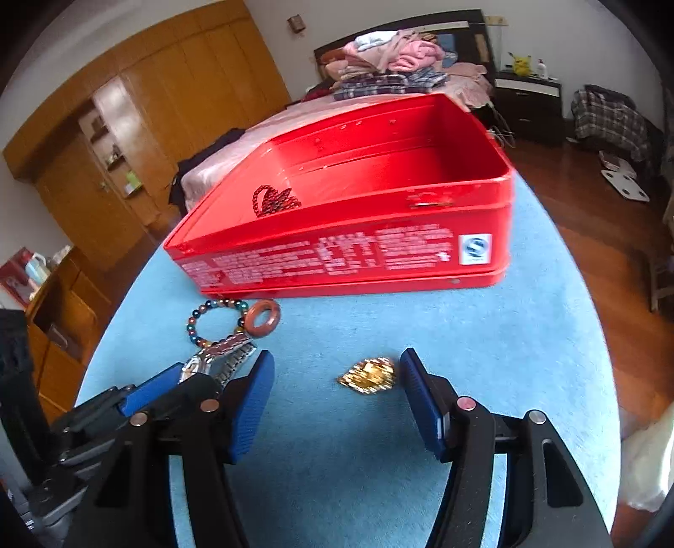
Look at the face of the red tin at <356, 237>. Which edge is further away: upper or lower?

The lower edge

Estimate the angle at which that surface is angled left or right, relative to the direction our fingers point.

15° left

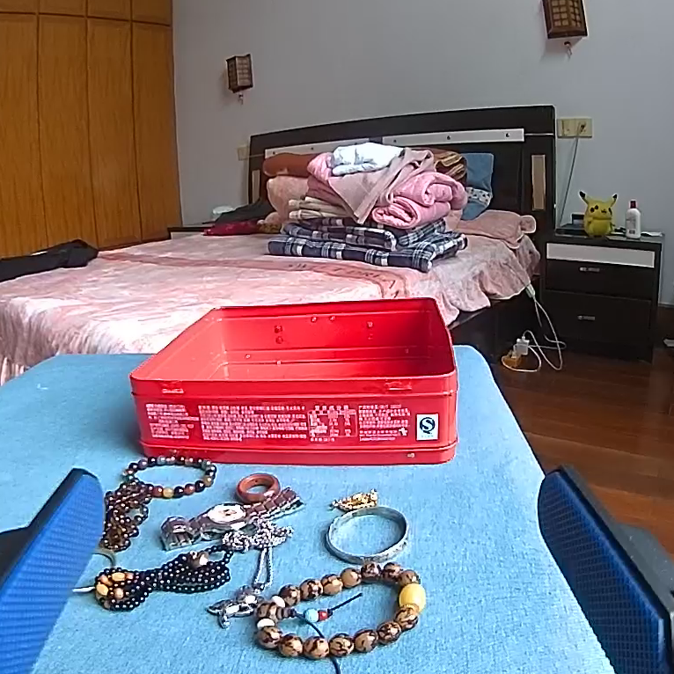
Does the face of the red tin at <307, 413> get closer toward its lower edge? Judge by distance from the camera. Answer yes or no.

No

